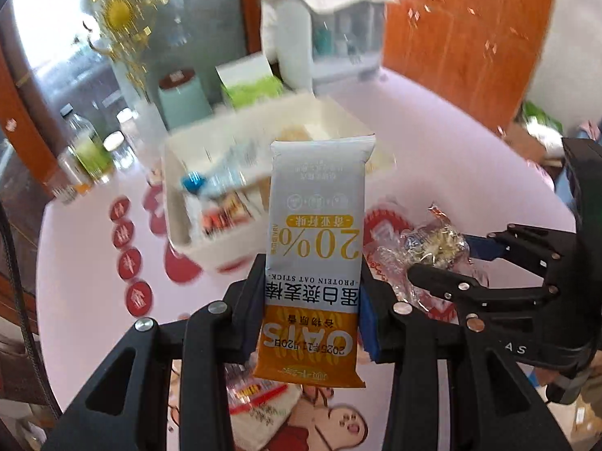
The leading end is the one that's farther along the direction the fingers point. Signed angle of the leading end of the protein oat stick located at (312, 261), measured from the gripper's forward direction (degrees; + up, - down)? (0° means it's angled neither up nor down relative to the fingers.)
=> 61
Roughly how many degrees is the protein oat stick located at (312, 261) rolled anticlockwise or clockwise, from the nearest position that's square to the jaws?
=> 3 degrees clockwise
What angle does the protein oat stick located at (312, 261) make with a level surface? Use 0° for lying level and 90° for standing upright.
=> 24 degrees
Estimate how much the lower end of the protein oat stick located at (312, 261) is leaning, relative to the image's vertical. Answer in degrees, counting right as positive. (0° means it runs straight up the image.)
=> -3
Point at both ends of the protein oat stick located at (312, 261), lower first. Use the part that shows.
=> (305, 387) and (317, 133)
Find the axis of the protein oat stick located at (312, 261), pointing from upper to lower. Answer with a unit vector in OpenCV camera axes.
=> (-0.05, 0.99, -0.13)
